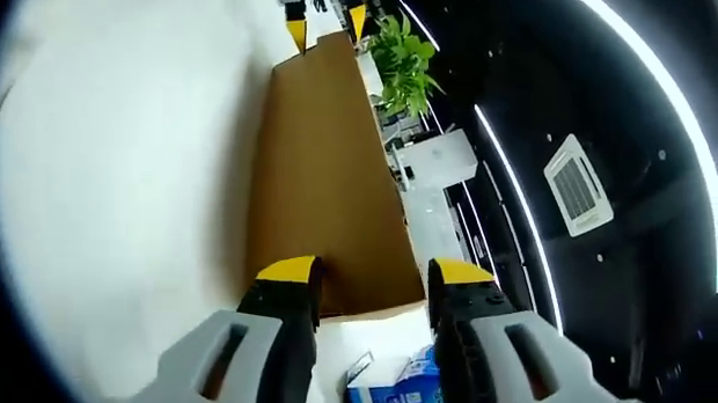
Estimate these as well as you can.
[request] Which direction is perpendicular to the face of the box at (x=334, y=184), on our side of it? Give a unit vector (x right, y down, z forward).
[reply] [-0.42, -0.36, -0.83]
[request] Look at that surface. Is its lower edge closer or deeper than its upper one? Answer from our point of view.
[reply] Closer.
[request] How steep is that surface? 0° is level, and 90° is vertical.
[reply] 86°.
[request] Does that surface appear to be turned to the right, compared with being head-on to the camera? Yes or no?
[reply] No.
